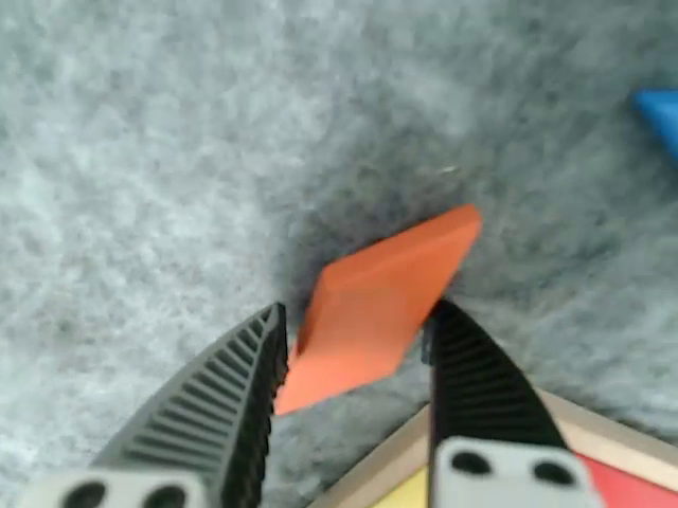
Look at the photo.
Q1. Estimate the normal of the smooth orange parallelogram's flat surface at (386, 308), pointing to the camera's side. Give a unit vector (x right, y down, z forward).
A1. [0.19, 0.67, -0.72]

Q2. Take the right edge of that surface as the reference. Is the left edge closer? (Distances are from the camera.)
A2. Yes

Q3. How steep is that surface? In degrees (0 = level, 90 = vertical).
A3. 17°

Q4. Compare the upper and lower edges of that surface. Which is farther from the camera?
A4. Lower

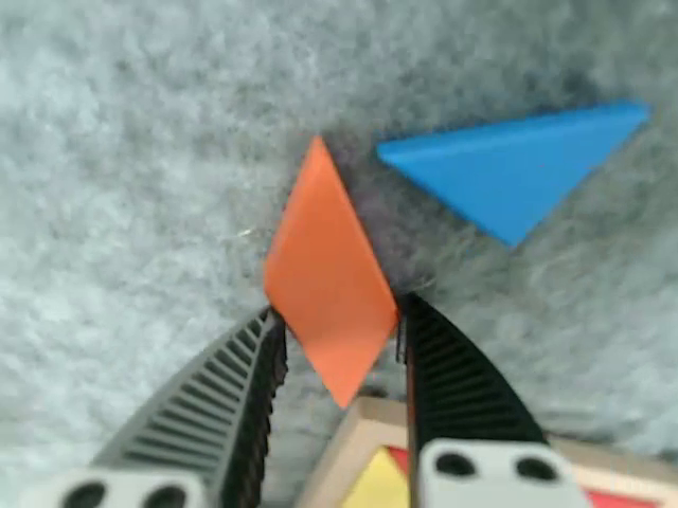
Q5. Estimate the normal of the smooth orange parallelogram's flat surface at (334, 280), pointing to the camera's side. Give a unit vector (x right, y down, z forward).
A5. [-0.03, 0.56, -0.83]

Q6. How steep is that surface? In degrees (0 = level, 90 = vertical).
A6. 0°

